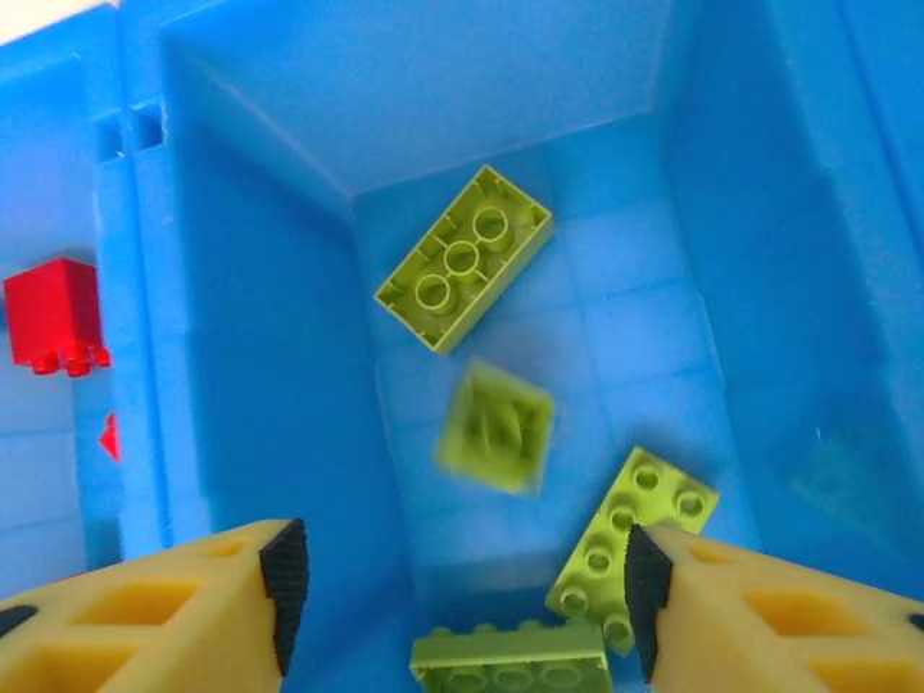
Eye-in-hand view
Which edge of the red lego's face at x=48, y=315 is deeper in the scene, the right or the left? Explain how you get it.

Normal (right, down, forward): x=-0.20, y=-0.10, z=-0.98
Result: left

